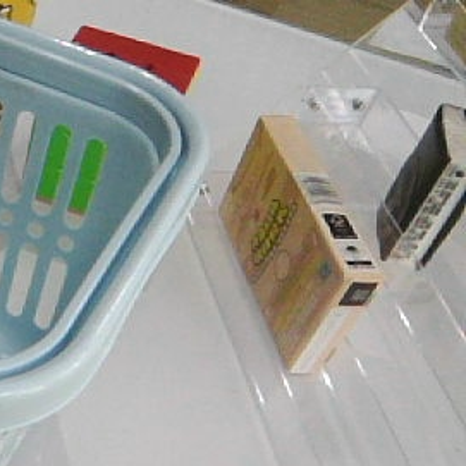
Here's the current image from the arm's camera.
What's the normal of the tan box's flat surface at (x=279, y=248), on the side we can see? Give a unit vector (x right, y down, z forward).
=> x=-0.90, y=-0.04, z=-0.44
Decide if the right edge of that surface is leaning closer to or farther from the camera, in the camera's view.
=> closer
